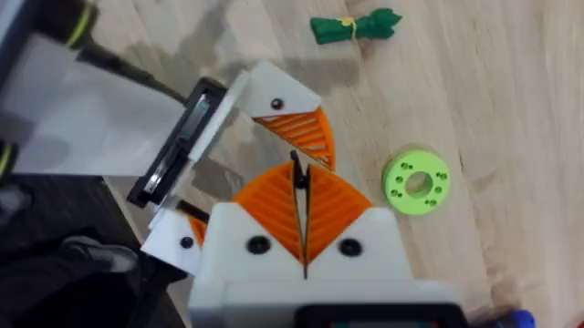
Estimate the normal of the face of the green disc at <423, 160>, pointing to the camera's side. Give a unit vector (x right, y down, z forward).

x=0.08, y=0.24, z=-0.97

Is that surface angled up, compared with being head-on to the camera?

no

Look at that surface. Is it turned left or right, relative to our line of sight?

right

